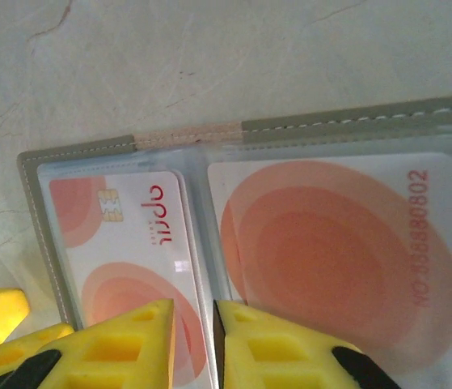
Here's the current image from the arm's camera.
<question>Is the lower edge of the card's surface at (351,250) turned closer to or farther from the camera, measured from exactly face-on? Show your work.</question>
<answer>Normal (right, down, forward): x=-0.39, y=0.24, z=-0.89
Result: Farther.</answer>
